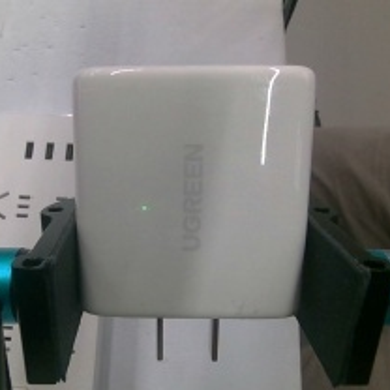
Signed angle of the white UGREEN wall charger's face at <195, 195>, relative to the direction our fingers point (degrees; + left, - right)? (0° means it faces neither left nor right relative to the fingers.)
3
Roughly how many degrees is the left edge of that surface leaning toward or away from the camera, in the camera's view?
toward by 4 deg
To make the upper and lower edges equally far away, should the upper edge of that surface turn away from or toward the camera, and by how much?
turn it away from the camera by 8 deg
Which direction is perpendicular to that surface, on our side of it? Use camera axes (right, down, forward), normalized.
(0.06, 0.14, -0.99)
